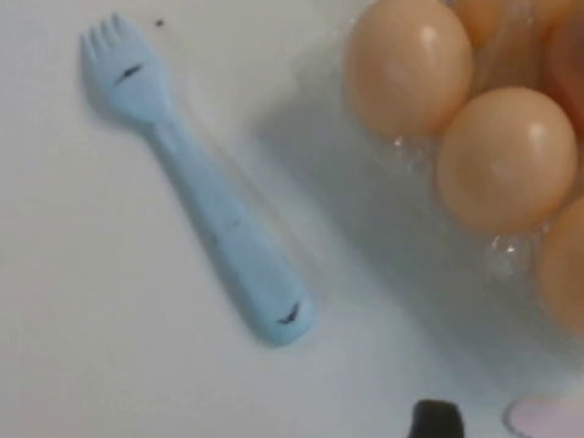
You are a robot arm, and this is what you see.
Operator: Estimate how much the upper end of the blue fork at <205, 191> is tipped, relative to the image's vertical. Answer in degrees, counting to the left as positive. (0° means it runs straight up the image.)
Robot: 33
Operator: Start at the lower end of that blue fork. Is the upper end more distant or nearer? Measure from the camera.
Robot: more distant
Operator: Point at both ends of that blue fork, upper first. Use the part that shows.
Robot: <97, 24> and <299, 338>
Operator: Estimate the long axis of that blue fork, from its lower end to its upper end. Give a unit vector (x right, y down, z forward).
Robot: (-0.50, -0.75, 0.44)
